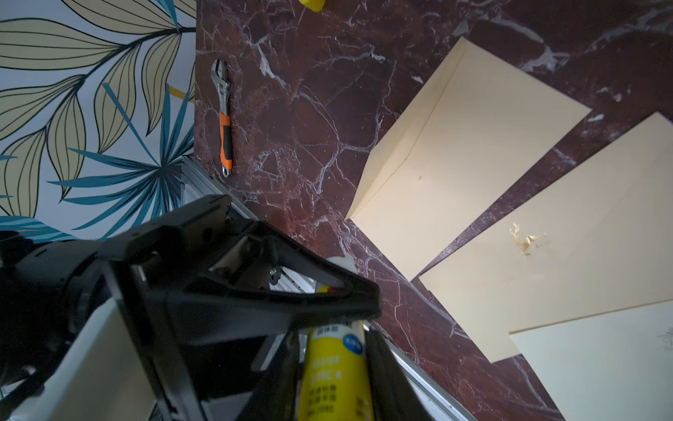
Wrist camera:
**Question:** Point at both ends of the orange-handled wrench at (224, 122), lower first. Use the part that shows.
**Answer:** (228, 176) and (221, 59)

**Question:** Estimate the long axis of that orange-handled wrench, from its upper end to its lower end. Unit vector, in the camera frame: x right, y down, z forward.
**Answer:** (-0.08, 0.94, 0.32)

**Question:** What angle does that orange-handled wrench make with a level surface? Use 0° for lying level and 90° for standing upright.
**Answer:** 1 degree.

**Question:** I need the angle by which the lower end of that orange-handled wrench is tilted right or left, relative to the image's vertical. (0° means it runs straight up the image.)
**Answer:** Right by 3 degrees.

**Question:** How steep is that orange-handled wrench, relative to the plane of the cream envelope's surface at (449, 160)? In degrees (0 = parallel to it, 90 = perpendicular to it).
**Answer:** 1 degree.

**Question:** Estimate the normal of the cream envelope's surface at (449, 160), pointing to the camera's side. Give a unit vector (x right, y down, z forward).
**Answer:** (-0.58, 0.23, -0.78)

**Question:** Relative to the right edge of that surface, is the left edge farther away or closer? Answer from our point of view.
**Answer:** Farther away.

